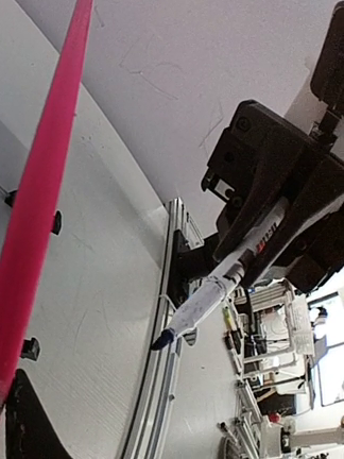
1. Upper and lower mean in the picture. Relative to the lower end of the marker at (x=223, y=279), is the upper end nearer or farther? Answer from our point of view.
Farther
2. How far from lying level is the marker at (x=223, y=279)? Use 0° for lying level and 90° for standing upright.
24 degrees
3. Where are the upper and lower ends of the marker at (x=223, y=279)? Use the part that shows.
(x=286, y=199) and (x=153, y=350)
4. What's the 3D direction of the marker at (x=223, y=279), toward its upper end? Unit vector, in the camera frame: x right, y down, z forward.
x=0.55, y=-0.41, z=0.72
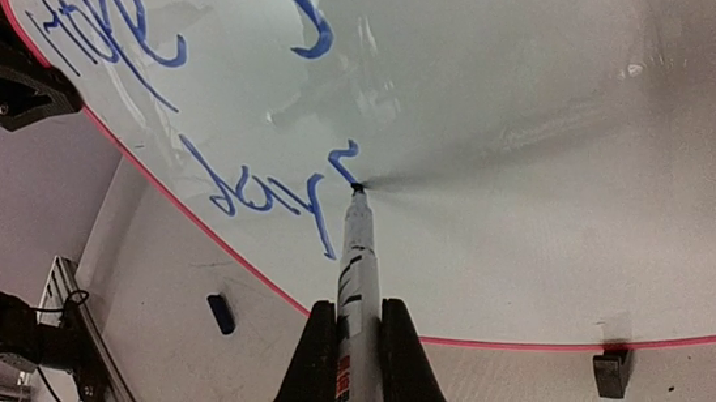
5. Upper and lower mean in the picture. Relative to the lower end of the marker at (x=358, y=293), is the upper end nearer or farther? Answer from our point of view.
Farther
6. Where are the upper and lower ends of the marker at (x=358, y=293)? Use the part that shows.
(x=360, y=184) and (x=357, y=401)
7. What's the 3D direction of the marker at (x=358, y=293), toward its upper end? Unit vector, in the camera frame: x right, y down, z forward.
x=0.01, y=-0.47, z=0.88
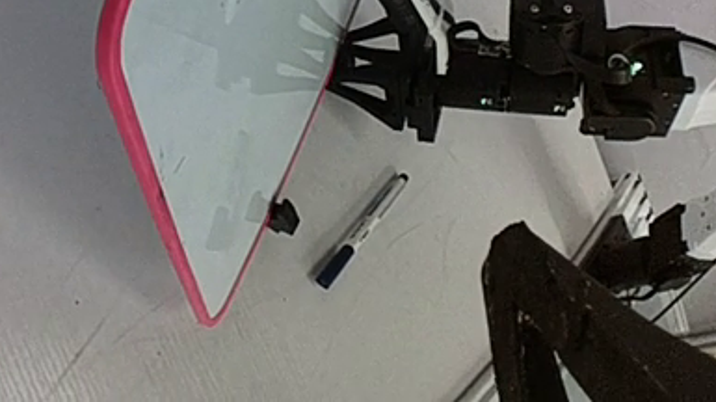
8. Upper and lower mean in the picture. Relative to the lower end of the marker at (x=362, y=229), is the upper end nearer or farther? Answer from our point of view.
Farther
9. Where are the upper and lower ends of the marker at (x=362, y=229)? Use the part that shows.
(x=403, y=173) and (x=318, y=284)
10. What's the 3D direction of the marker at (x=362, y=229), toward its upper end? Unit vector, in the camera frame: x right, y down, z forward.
x=0.46, y=-0.58, z=0.67
